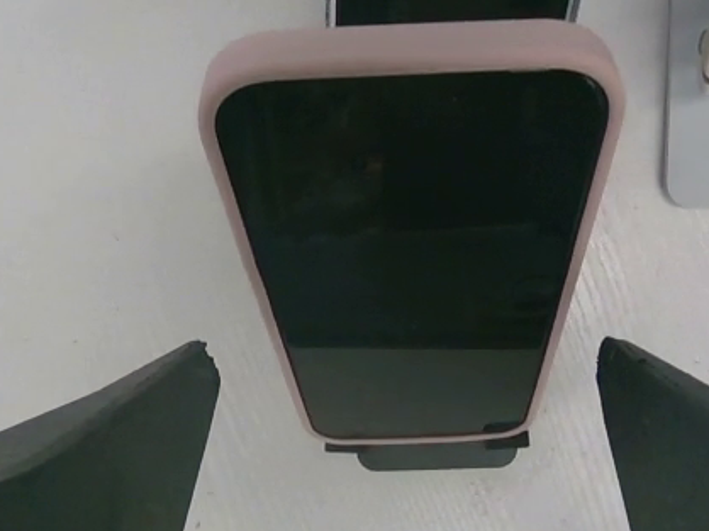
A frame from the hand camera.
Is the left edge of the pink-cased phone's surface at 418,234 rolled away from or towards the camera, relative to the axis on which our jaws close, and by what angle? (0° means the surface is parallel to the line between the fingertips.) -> Towards by 4 degrees
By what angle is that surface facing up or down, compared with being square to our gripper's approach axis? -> Down by 2 degrees
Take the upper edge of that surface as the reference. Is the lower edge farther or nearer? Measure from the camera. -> Farther
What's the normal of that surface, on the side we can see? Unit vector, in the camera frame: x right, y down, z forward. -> (0.01, 0.78, -0.63)
